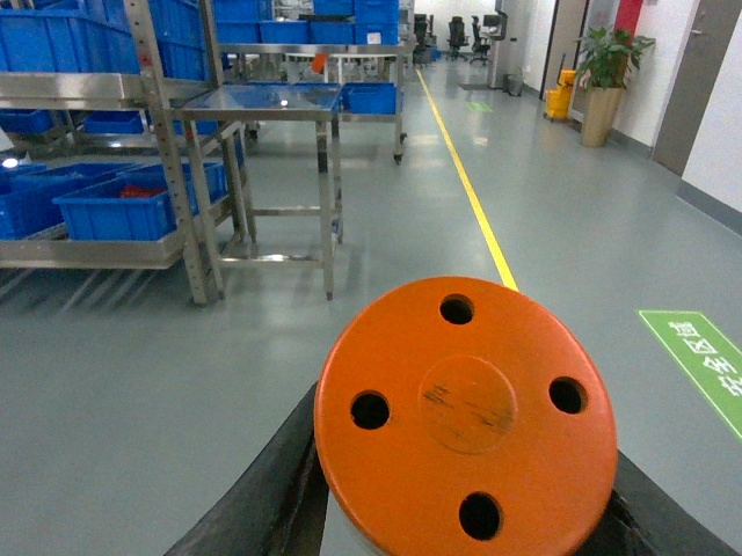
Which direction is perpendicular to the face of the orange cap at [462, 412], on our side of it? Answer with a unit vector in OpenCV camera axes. x=-0.04, y=-0.33, z=-0.94
